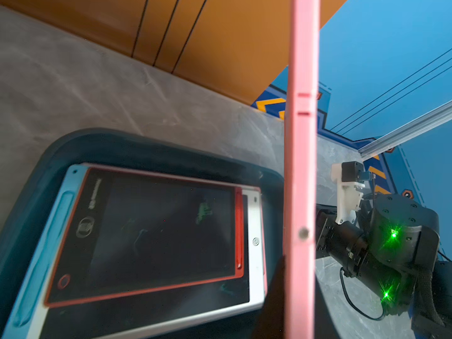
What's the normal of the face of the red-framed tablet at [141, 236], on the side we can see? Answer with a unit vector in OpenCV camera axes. [0.44, -0.37, -0.82]
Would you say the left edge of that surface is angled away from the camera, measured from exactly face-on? No
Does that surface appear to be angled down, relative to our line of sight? No
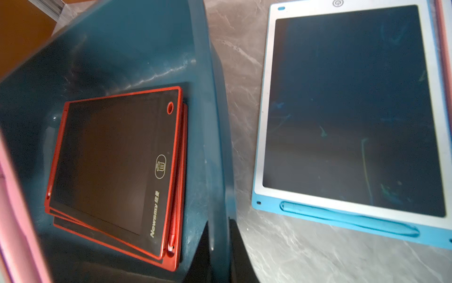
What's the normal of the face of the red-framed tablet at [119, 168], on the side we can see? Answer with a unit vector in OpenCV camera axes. [-0.33, -0.15, -0.93]
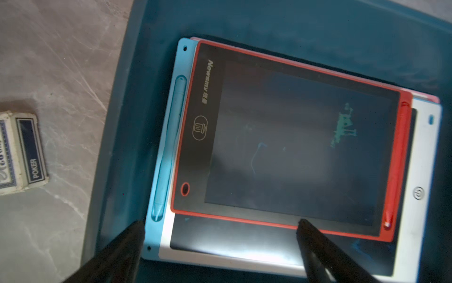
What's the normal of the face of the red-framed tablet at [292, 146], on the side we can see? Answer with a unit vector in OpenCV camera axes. [0.13, 0.01, -0.99]
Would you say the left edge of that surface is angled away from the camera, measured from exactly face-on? No
